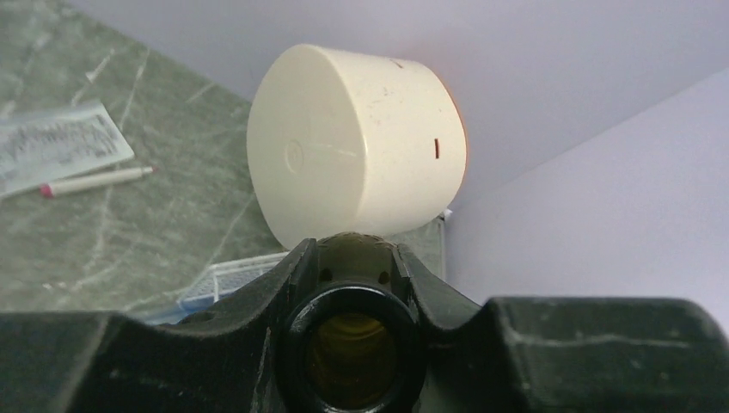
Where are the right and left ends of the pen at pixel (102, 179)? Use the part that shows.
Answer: (156, 169) and (40, 191)
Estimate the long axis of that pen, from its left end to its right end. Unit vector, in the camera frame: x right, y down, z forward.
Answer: x=0.64, y=-0.27, z=0.72
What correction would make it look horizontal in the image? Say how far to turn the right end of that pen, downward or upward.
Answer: Turn it down by 11 degrees
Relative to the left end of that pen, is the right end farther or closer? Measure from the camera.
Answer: Farther
